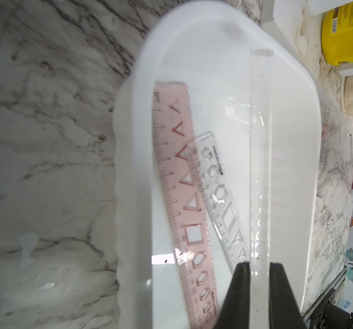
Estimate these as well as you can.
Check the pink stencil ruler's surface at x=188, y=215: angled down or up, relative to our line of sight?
Down.
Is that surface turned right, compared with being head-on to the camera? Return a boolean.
True
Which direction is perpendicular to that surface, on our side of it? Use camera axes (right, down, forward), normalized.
x=0.47, y=0.11, z=-0.88
